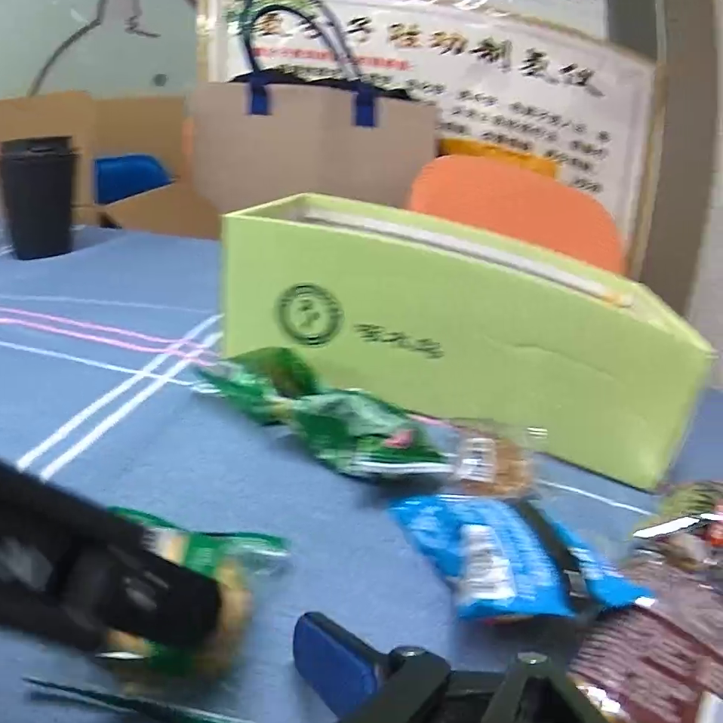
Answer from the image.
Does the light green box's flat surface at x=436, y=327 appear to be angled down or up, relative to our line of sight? Down.
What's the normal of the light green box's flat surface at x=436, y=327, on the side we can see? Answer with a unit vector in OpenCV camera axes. (-0.19, 0.34, -0.92)
